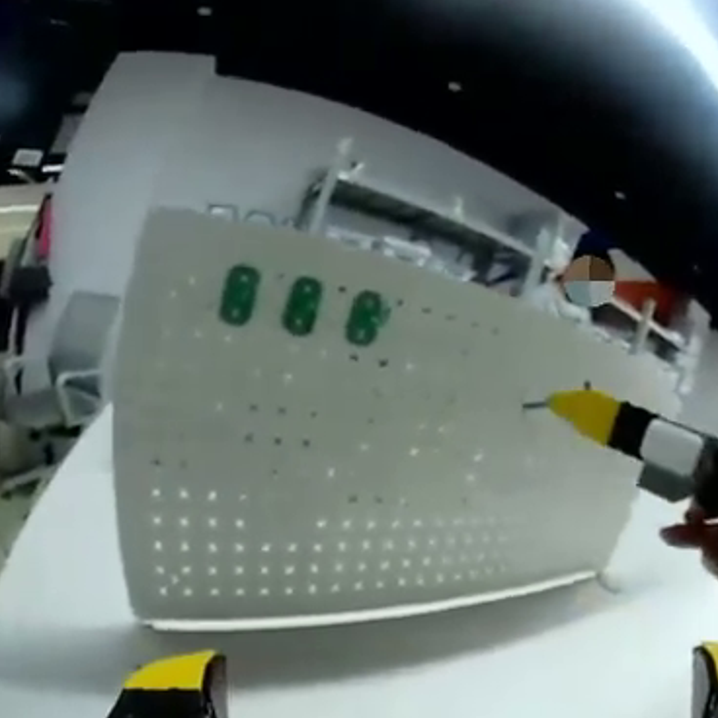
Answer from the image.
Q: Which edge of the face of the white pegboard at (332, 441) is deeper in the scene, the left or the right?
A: right
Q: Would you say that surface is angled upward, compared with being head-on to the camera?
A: no
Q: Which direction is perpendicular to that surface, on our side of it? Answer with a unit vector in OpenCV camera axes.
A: [0.32, 0.18, -0.93]
